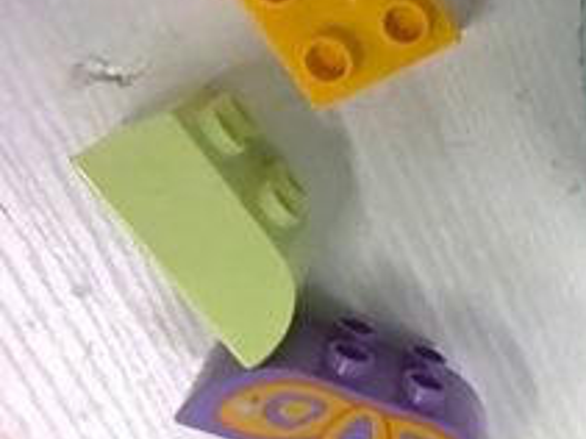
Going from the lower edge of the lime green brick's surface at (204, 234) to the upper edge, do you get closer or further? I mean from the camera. closer
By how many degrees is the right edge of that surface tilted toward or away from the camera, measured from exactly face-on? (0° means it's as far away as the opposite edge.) toward by 10 degrees
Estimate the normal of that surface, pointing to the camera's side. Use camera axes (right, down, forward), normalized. [-0.11, 0.27, -0.96]
